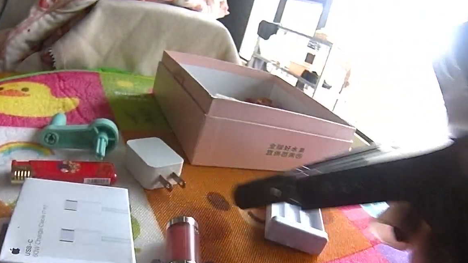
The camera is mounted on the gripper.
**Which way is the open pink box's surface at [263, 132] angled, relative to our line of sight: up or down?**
Down.

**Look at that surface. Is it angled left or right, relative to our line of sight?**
Right.

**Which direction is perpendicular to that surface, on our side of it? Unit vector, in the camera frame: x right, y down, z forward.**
x=0.41, y=0.41, z=-0.82

